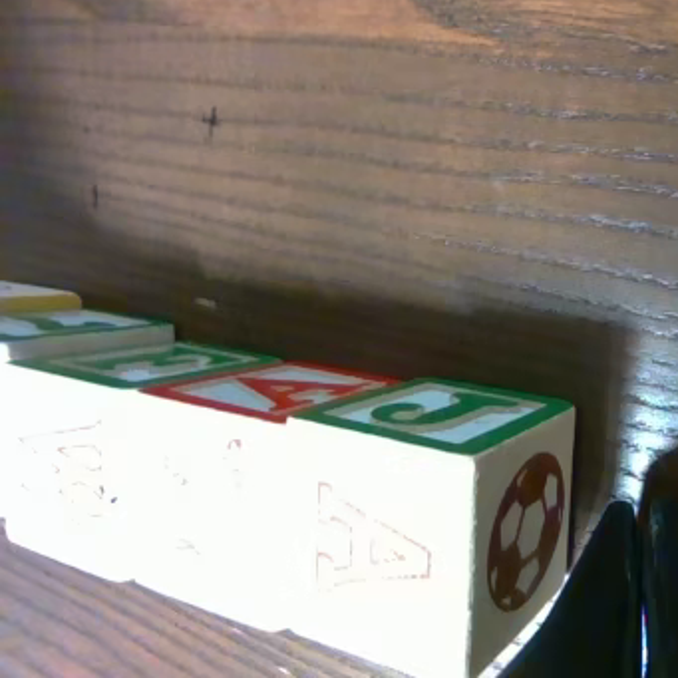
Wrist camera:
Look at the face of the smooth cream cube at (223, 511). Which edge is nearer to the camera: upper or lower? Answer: The upper edge.
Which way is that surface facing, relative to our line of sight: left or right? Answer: Left.
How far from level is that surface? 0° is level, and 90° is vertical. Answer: 2 deg.
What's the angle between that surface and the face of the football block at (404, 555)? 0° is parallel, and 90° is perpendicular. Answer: 2 deg.
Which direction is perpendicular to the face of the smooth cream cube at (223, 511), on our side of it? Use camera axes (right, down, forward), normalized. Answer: [-0.67, 0.15, -0.72]
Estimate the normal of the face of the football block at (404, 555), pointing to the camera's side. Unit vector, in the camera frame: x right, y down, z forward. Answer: [-0.66, 0.15, -0.74]
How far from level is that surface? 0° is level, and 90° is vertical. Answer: 3 deg.
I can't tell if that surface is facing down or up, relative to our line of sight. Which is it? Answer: Down.
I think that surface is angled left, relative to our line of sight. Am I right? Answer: Yes.
